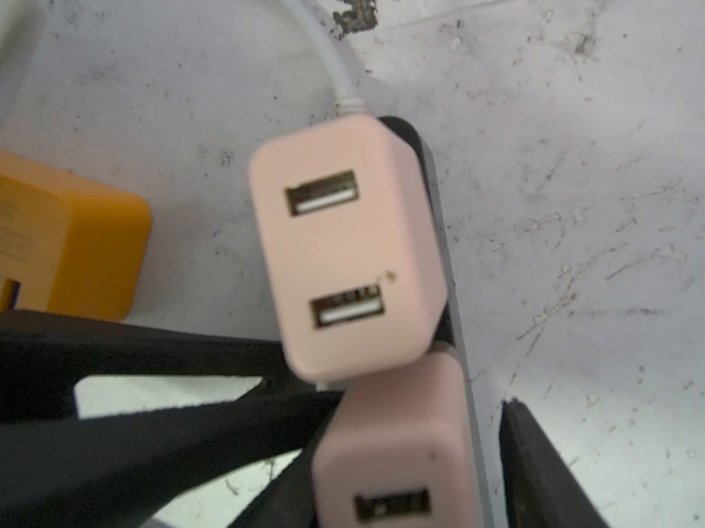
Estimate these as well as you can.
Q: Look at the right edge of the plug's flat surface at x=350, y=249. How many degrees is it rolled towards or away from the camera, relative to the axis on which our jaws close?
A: 7° towards
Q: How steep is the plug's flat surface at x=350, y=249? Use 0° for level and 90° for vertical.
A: 1°
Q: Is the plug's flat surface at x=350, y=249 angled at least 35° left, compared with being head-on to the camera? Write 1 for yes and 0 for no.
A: 0
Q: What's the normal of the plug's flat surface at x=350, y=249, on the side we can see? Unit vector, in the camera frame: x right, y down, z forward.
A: x=-0.28, y=0.10, z=-0.95
